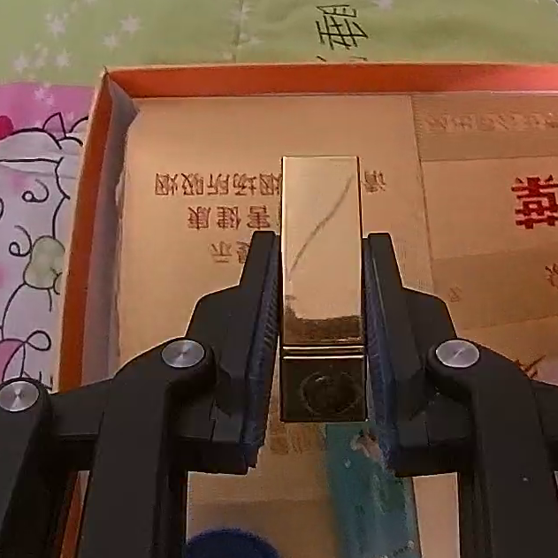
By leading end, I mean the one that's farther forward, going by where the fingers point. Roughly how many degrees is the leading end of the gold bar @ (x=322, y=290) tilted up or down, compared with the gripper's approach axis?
up by 45 deg

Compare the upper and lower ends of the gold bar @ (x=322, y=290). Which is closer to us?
lower

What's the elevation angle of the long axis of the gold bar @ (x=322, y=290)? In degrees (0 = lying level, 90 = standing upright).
7 deg

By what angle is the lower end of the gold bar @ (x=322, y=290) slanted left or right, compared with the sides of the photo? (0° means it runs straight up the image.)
right by 1 deg

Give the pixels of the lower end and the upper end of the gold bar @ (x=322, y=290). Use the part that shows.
(x=325, y=422) and (x=318, y=156)

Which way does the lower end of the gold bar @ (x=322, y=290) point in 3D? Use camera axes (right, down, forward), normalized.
(0.00, 0.98, -0.20)

